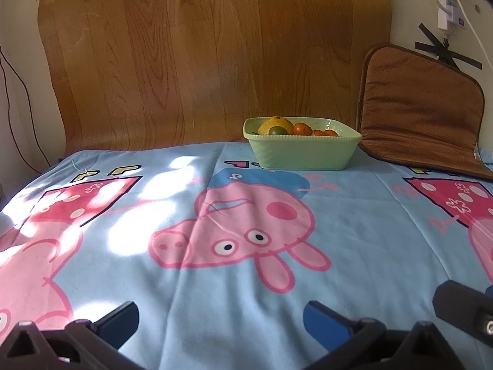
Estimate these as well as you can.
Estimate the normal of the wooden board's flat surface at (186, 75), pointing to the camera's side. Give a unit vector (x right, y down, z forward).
(-0.04, 0.49, -0.87)
